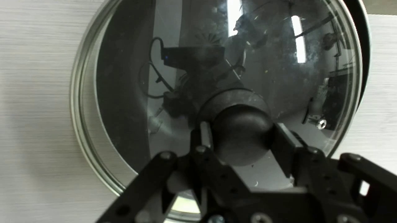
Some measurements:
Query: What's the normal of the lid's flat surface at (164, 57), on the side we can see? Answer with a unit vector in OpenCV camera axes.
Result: (0.10, 0.31, -0.94)
